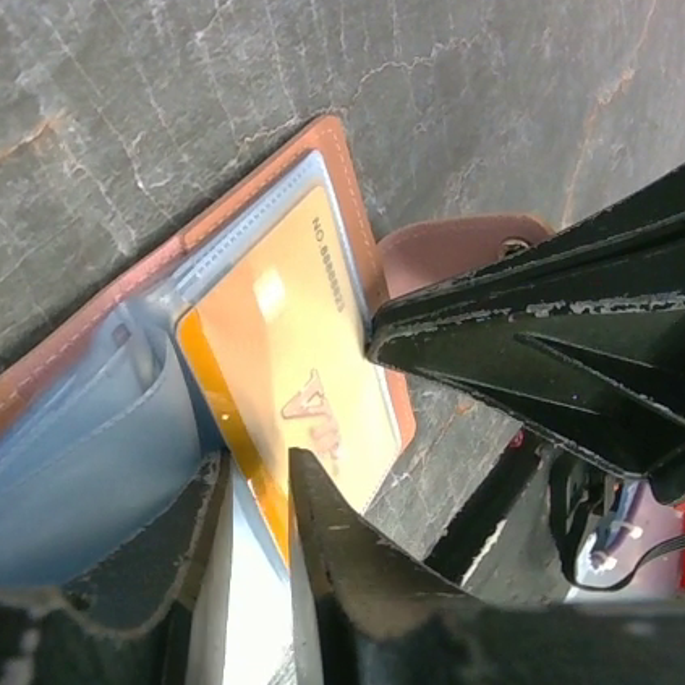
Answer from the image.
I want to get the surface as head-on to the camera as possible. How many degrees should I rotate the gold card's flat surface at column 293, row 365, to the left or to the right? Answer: Turn it 51° left
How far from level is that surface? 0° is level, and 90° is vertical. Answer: 1°
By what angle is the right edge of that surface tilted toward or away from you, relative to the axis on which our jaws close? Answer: 49° away
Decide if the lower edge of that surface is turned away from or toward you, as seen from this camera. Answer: Away
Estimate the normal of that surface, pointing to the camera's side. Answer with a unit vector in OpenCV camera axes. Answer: x=0.82, y=0.11, z=-0.57
